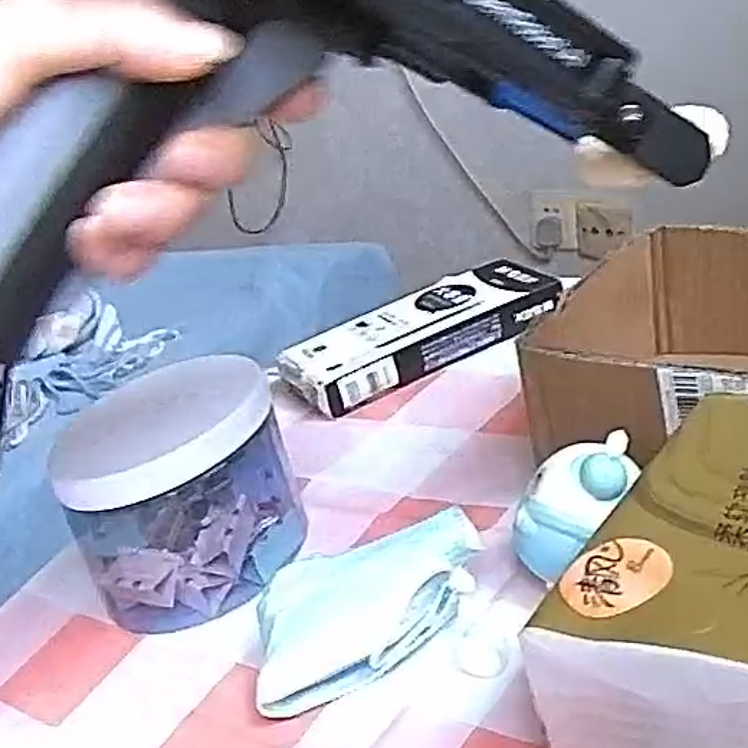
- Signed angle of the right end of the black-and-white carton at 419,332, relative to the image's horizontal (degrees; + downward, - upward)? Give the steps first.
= Ends: right 559,278; left 281,392
Result: -22
